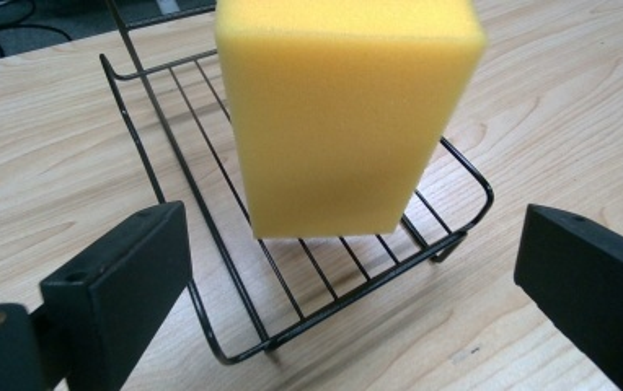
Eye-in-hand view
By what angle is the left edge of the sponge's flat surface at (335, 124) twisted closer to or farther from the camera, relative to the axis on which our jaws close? closer by 4°
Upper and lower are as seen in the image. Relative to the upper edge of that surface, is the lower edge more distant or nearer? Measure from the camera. more distant
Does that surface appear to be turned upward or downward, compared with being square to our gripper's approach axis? down
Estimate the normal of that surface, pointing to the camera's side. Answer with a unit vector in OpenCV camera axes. (0.06, 0.82, -0.56)
